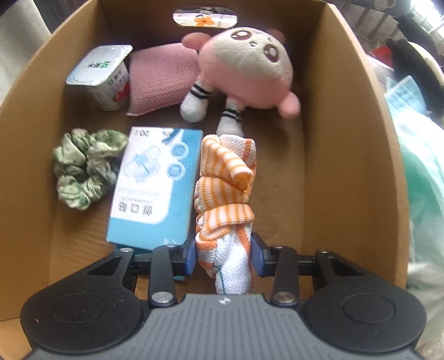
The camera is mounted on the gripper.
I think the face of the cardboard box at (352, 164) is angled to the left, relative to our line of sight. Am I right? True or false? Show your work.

Normal (right, down, forward): x=-0.99, y=-0.13, z=-0.06
Result: True.

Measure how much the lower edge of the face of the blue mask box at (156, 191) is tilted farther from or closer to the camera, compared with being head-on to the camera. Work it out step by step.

Normal (right, down, forward): x=0.02, y=-0.31, z=-0.95
Result: 16° closer.

